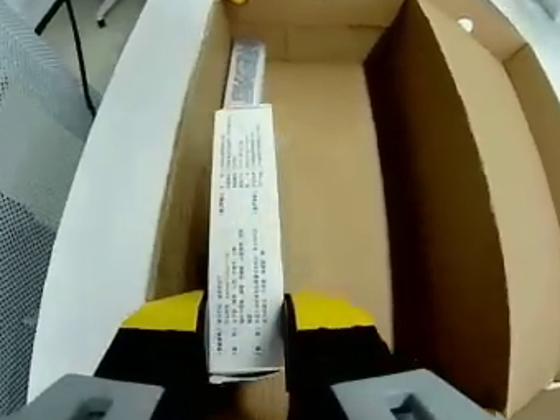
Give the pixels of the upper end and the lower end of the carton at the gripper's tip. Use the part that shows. (x=245, y=104) and (x=246, y=382)
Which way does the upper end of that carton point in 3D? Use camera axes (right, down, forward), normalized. [-0.05, -0.92, 0.40]
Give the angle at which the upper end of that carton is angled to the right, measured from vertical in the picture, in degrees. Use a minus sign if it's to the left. 0
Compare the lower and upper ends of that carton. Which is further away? The upper end.
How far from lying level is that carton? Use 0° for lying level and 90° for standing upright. 1°.
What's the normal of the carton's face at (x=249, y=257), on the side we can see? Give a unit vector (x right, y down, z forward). [0.04, -0.40, -0.91]
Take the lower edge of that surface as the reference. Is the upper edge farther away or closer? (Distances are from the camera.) Farther away.
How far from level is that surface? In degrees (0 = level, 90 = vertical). 2°.
